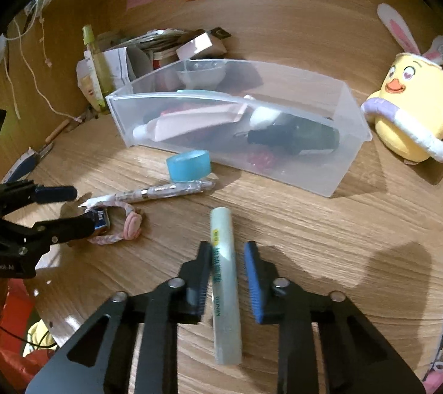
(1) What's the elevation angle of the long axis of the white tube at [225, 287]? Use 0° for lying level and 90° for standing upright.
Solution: 0 deg
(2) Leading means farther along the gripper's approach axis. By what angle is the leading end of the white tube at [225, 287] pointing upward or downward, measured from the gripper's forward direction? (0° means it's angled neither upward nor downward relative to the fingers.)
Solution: up by 39 deg
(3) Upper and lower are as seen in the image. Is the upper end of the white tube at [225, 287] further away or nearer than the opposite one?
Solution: further away
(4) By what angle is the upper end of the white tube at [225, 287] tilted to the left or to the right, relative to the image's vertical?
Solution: left by 3 deg
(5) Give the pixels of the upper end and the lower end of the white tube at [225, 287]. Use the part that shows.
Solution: [220, 207] and [230, 364]
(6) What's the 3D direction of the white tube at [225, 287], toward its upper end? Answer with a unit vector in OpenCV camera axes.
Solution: (-0.04, -0.79, 0.61)
